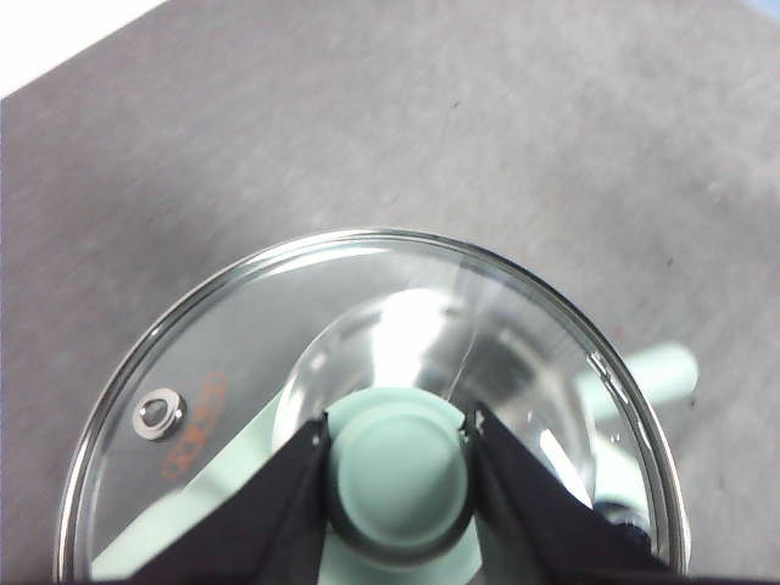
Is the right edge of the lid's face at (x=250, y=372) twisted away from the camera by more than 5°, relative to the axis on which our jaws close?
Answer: yes
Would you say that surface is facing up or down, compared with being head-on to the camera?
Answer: up
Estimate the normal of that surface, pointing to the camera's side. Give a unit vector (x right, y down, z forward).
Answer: (0.23, -0.33, -0.92)
